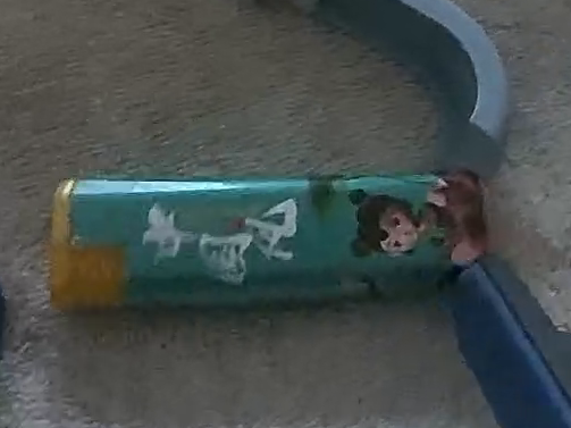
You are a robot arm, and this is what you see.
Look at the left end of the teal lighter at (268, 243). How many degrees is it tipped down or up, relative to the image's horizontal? 2° down
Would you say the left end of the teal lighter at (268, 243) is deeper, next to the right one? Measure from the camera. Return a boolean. false
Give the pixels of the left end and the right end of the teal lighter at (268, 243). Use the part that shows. (49, 244) and (486, 231)
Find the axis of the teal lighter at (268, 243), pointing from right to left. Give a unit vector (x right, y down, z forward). (-0.98, 0.02, -0.20)
